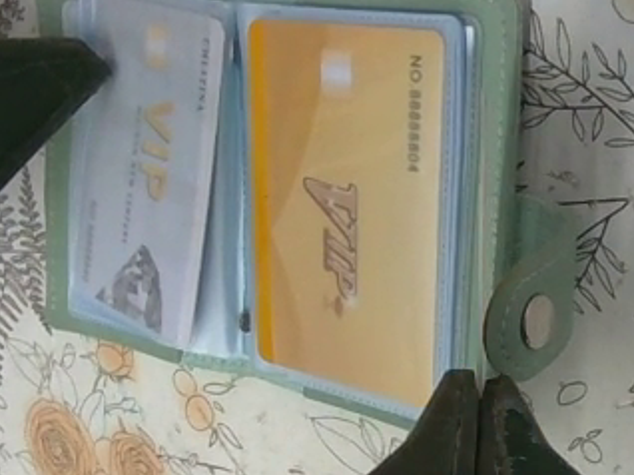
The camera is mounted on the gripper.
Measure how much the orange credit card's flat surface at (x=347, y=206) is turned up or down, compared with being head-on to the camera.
down by 10 degrees

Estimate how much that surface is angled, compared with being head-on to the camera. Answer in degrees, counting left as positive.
39

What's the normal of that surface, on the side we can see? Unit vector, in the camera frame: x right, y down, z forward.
[-0.65, 0.17, -0.74]

